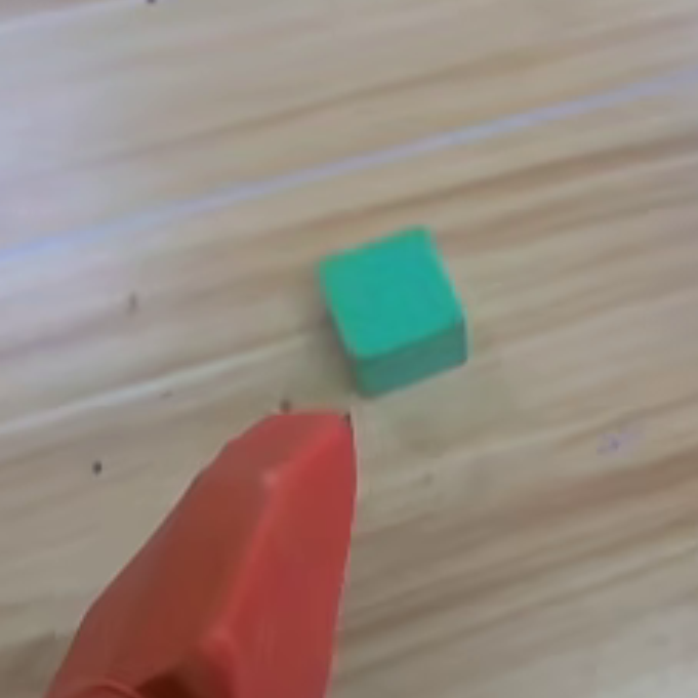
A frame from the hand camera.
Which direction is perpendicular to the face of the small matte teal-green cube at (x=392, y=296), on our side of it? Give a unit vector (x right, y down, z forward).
[-0.10, -0.37, -0.92]
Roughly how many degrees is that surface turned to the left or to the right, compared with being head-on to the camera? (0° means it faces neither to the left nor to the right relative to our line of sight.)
to the left by 4 degrees
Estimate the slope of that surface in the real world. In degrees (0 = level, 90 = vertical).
0 degrees
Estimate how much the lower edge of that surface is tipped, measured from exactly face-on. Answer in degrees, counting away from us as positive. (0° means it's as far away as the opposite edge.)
-24
